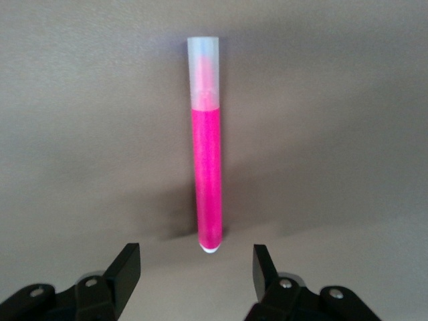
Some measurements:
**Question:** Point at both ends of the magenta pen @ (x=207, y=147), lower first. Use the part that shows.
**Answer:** (x=212, y=252) and (x=201, y=36)

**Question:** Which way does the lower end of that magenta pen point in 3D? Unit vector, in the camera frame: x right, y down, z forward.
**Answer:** [0.04, 0.93, 0.36]

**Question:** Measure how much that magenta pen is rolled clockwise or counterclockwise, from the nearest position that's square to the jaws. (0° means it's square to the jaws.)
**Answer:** 2 degrees CCW

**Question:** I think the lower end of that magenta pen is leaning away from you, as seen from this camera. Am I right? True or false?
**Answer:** true

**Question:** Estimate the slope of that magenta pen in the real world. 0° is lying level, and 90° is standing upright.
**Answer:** 2 degrees

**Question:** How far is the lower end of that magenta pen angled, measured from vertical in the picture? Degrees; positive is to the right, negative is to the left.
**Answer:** 3

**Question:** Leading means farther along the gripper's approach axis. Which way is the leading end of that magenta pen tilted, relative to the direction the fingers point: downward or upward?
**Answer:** down

